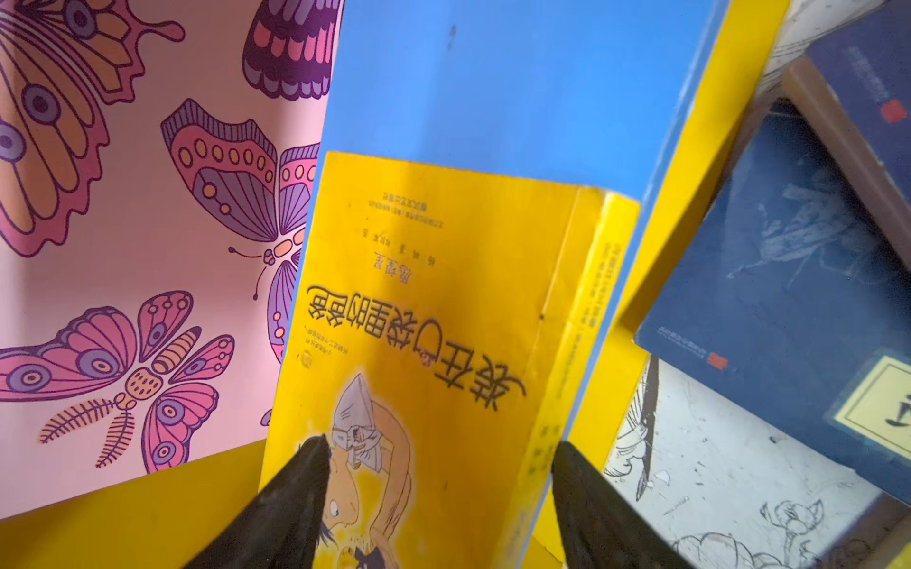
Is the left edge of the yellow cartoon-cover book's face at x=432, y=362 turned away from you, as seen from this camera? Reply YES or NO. YES
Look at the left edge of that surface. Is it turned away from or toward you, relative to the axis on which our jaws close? away
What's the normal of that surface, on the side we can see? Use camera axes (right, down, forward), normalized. (-0.60, -0.01, -0.80)
